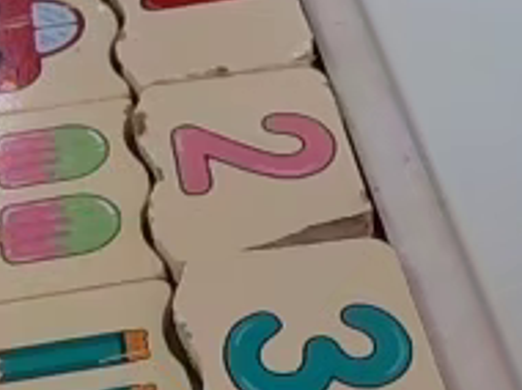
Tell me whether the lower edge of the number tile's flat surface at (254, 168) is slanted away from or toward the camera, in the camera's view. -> Toward.
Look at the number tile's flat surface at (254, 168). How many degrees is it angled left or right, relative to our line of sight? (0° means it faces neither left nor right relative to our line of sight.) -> 3° left.
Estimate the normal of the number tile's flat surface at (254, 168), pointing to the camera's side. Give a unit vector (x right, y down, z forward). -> [-0.03, -0.76, -0.65]
